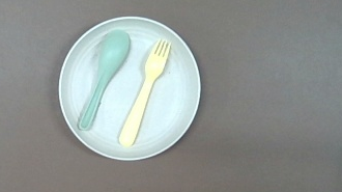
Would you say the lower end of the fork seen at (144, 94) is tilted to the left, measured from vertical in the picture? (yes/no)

yes

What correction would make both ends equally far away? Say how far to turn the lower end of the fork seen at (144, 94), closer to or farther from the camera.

turn it 3 degrees closer to the camera

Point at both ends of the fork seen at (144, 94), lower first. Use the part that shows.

(123, 146) and (165, 40)

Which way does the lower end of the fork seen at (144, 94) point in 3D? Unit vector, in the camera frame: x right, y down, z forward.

x=-0.37, y=0.93, z=0.03

